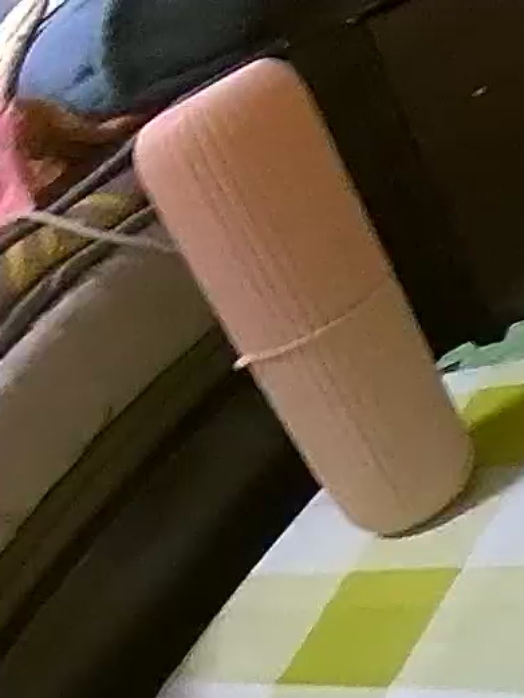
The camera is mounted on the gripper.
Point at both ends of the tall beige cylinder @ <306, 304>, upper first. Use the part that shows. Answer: <193, 94> and <428, 518>
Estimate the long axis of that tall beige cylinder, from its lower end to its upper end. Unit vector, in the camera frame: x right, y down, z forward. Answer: [-0.51, -0.81, -0.28]
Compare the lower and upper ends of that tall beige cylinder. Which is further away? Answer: Lower.
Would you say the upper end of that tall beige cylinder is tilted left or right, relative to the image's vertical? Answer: Left.
